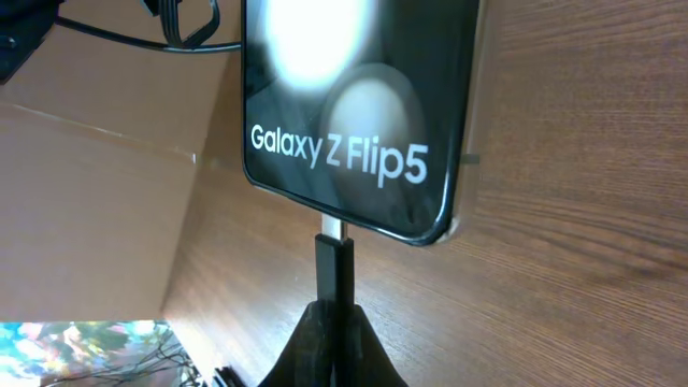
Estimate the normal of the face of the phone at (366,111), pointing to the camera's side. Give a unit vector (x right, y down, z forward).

[-0.65, 0.09, -0.76]

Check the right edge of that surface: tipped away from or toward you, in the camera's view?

toward

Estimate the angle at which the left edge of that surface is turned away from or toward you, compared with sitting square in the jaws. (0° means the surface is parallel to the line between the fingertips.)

40 degrees away

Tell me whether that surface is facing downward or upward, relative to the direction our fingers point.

up

